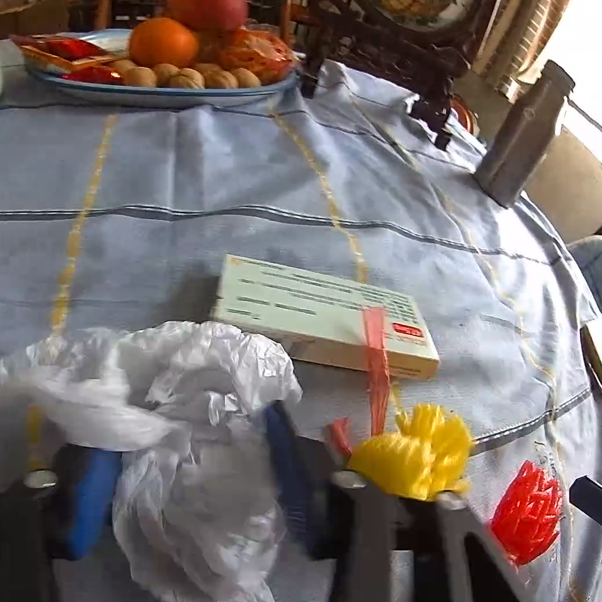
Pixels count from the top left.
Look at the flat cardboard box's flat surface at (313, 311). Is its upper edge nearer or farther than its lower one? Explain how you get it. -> Normal (right, down, forward): x=0.31, y=-0.71, z=-0.63
Result: Farther.
